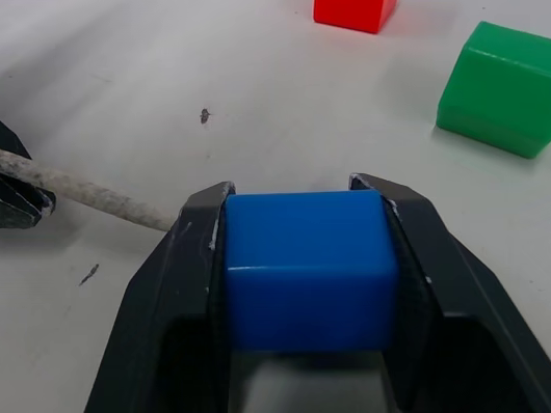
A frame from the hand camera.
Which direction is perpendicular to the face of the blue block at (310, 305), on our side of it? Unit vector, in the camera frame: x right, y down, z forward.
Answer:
x=-0.02, y=0.58, z=-0.81
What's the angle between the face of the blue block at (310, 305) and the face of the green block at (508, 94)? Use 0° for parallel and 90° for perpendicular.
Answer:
30°
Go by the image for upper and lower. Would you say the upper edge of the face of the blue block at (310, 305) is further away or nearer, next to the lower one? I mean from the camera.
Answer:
nearer
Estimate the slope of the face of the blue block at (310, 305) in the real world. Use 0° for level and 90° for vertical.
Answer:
75°
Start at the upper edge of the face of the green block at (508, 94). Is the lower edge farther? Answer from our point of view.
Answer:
yes
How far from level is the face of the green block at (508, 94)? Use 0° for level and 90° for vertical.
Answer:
76°
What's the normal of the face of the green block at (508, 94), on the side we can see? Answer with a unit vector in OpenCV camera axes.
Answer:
x=-0.51, y=0.50, z=-0.70
